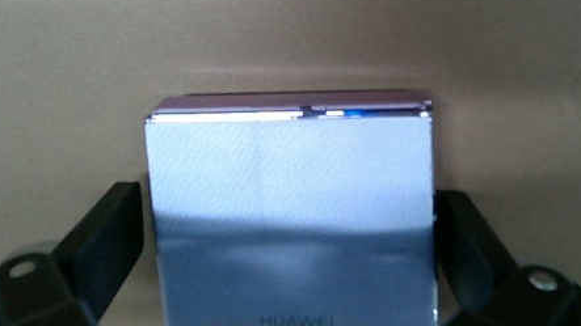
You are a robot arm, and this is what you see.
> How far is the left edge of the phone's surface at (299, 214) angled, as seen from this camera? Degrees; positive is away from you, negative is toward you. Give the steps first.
Normal (right, down, forward): [-0.18, 0.34, -0.92]
Result: 10
